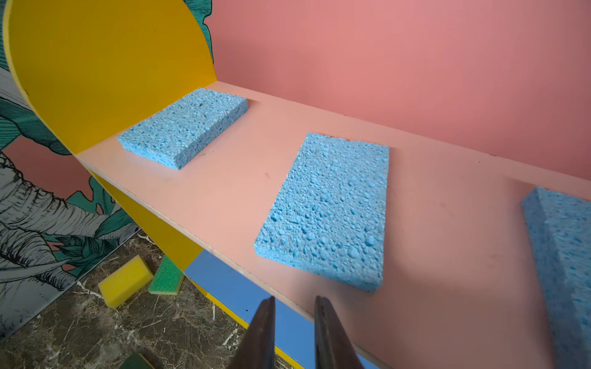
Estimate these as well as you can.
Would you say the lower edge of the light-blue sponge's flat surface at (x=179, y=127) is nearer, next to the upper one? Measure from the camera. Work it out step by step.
Normal (right, down, forward): [-0.01, -0.69, -0.72]
Result: yes

